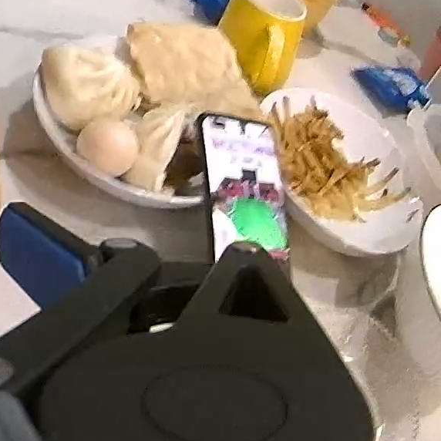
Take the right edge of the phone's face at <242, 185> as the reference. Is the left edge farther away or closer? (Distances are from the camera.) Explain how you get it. Normal (right, down, forward): [0.61, -0.30, -0.74]
Result: Closer
